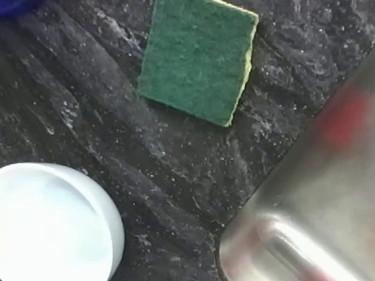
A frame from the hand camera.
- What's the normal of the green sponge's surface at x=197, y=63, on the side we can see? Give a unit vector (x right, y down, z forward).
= (-0.40, 0.13, -0.91)
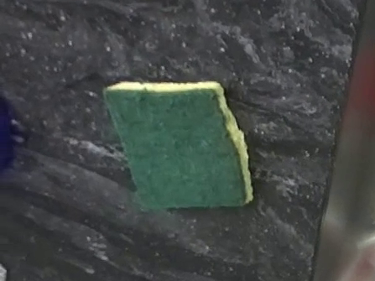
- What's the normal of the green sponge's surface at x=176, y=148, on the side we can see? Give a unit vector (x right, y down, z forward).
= (-0.49, 0.33, -0.81)
